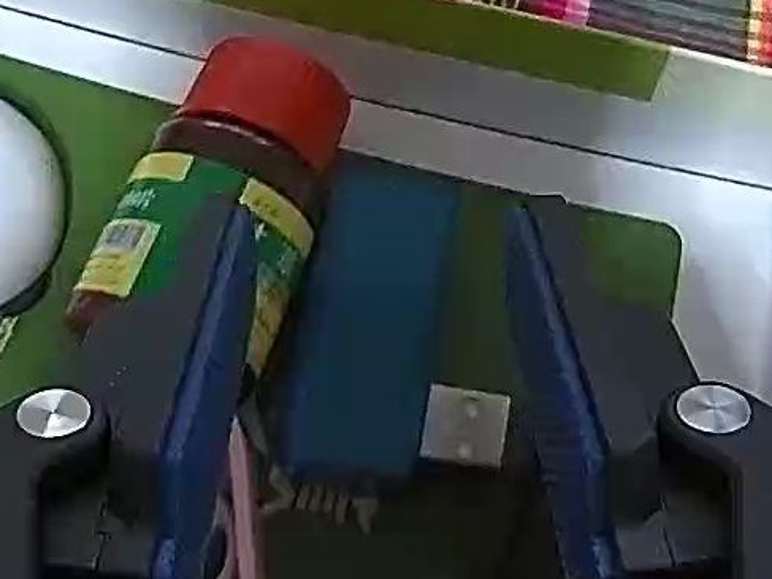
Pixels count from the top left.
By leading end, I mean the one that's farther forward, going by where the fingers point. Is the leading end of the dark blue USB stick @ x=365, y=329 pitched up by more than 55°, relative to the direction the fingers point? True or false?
False.

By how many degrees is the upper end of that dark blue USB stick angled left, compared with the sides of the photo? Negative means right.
-10

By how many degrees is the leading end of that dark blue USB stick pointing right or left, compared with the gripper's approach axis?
11° right.

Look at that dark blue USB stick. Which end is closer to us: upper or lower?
Lower.

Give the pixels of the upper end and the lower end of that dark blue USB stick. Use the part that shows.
x=394, y=164 and x=336, y=493

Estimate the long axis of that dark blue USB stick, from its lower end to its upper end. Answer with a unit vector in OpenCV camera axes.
(0.15, -0.93, 0.35)

